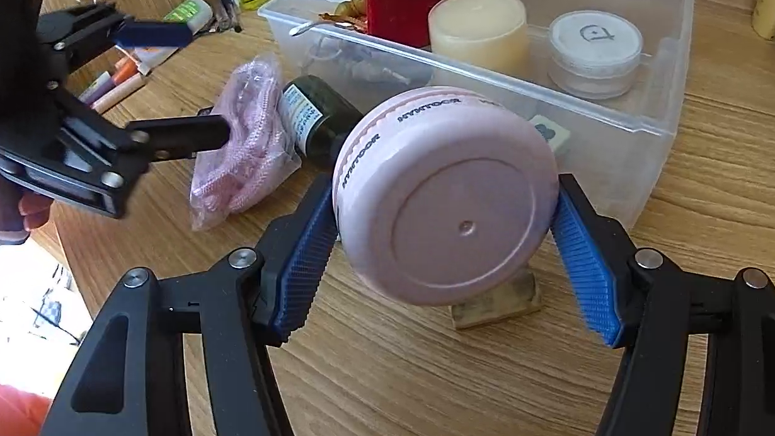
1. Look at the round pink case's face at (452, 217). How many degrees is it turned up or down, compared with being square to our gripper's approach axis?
Down by 4 degrees.
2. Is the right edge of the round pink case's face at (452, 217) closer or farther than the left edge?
Farther.
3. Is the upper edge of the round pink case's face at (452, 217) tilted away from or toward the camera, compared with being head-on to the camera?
Toward.
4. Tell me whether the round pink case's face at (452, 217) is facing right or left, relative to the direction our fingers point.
Right.
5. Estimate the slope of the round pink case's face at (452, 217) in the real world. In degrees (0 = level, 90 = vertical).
73 degrees.
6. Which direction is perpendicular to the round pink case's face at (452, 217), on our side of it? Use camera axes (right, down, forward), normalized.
x=0.18, y=0.59, z=-0.78
